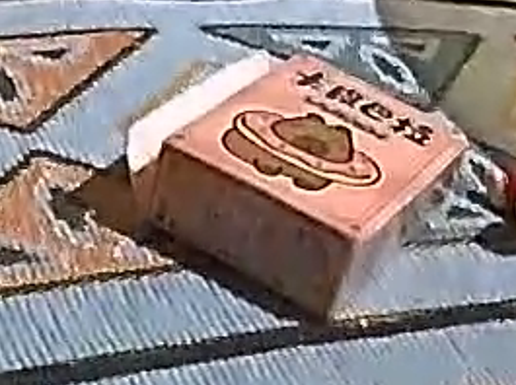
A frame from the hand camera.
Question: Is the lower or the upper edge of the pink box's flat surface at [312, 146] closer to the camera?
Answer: lower

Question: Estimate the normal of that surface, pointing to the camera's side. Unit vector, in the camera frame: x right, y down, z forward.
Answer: x=0.22, y=-0.81, z=-0.54

